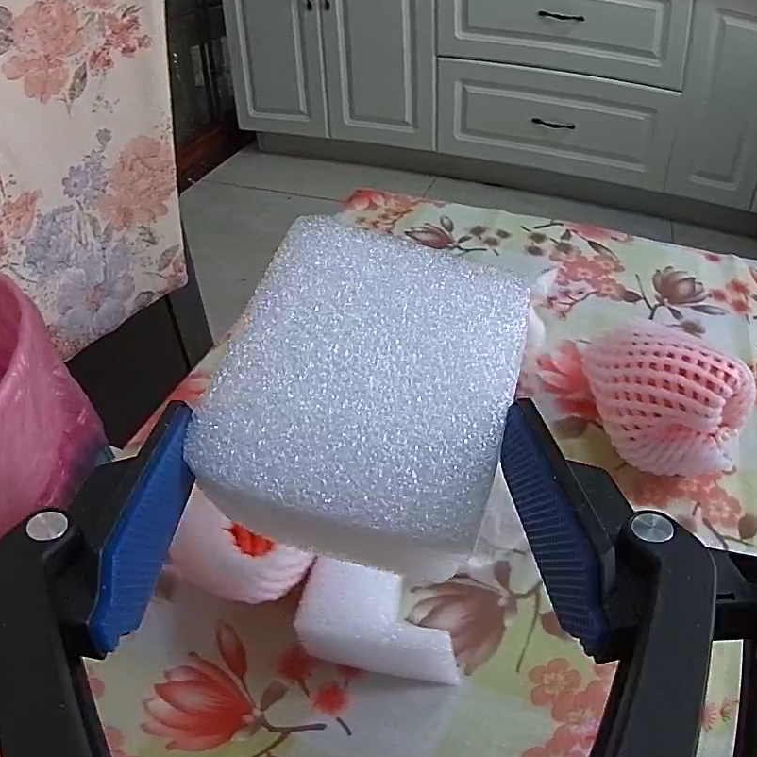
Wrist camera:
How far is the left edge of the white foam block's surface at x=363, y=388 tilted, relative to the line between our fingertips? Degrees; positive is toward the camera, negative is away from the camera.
-2
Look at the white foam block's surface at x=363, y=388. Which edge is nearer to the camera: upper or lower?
The lower edge
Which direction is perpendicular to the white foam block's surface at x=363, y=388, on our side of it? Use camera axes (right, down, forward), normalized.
x=0.01, y=-0.42, z=-0.91
